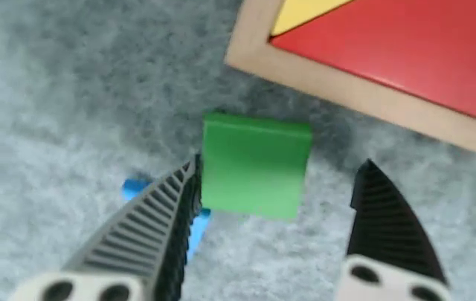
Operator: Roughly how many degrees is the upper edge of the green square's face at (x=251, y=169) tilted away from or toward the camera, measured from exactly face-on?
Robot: 30 degrees toward.
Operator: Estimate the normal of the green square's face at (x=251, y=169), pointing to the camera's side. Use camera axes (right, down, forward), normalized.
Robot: x=-0.06, y=0.46, z=-0.89
